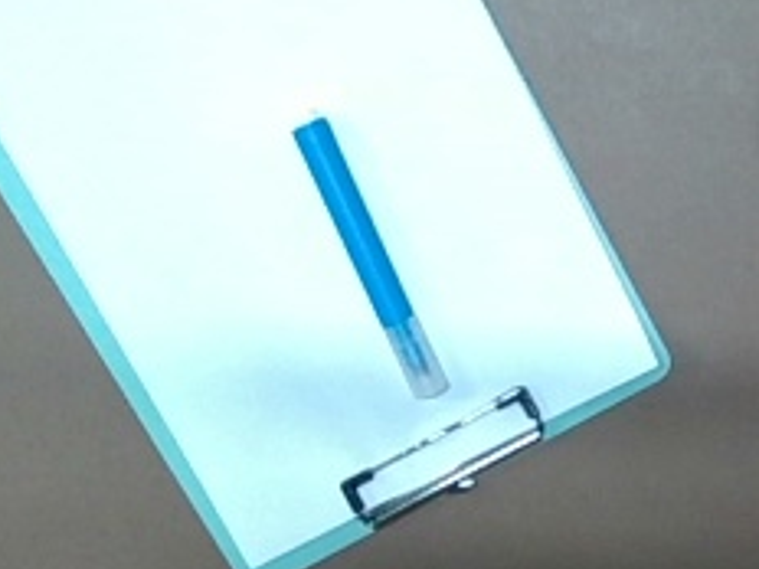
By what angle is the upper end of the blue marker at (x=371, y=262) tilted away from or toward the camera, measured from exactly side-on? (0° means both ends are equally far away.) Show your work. Ends: upper (x=306, y=123); lower (x=434, y=396)
Axis, lower to upper (right, down, forward): [-0.42, -0.90, -0.15]
Result: Toward the camera by 8°.
